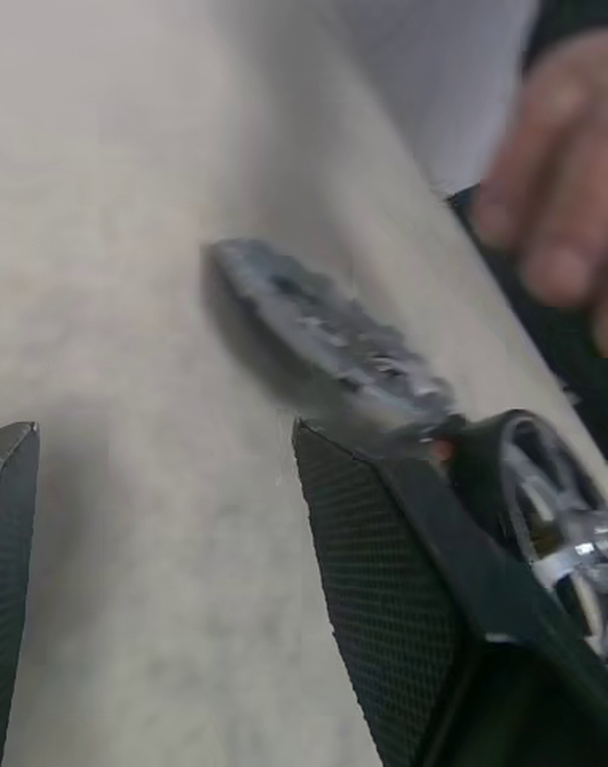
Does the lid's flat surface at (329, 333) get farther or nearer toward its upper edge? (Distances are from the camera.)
Farther.
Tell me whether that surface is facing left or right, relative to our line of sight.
Right.
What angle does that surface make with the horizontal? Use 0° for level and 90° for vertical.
11 deg.
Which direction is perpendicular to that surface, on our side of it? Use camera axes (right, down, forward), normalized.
x=0.66, y=-0.63, z=-0.41
